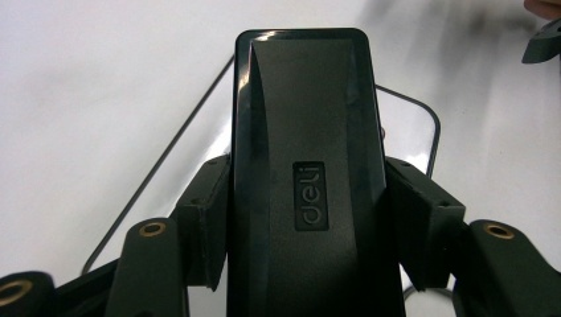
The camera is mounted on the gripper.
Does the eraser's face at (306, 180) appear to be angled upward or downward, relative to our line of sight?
Upward

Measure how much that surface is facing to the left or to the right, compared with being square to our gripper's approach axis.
2 deg to the right

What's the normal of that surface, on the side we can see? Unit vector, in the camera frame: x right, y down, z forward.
x=0.03, y=-0.29, z=-0.96

